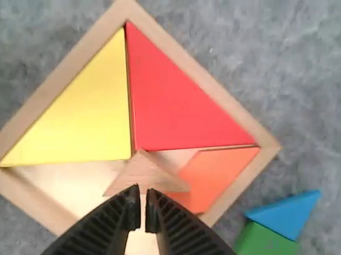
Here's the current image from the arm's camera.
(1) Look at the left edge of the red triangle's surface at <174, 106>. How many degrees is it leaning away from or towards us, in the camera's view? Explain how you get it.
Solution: Normal (right, down, forward): [0.16, 0.04, -0.99]
Result: Towards by 10 degrees.
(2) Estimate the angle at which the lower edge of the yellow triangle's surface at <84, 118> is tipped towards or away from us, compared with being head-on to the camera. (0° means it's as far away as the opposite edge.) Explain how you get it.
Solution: Normal (right, down, forward): [0.11, 0.02, -0.99]
Result: 0 degrees.
